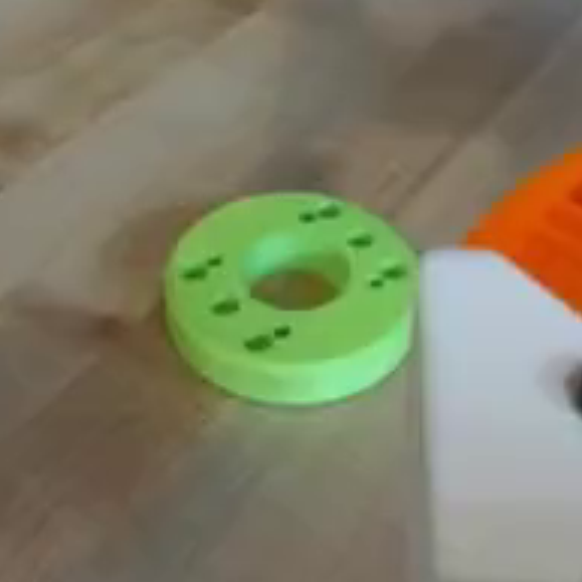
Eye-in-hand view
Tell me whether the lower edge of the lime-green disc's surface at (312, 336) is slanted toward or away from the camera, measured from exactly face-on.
toward the camera
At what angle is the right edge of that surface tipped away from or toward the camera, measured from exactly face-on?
0 deg
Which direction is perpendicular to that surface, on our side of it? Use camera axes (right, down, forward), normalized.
(-0.01, -0.69, -0.72)
